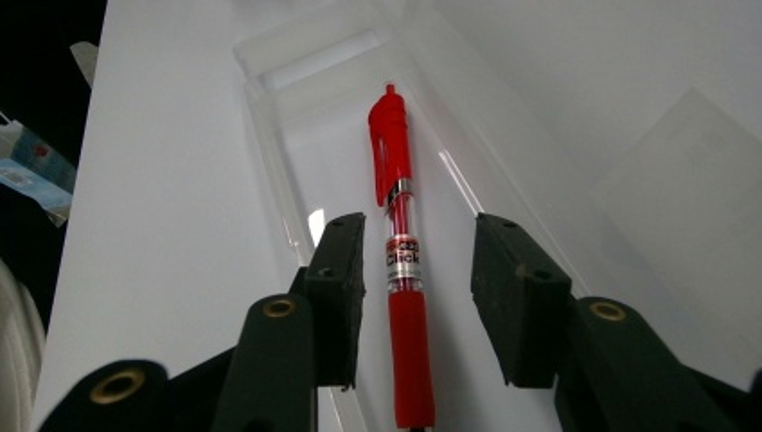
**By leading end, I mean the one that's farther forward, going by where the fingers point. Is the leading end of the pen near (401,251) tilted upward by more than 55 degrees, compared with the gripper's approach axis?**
No

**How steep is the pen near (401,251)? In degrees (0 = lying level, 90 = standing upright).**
0 degrees

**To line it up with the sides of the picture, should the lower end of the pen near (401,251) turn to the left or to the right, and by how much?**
Turn it 6 degrees to the left

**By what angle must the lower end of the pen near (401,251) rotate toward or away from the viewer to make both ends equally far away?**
Turn it 28 degrees away from the viewer

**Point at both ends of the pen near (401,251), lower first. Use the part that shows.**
(420,429) and (383,85)

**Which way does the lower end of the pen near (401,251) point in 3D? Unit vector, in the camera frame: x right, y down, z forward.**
[0.07, 0.87, -0.48]

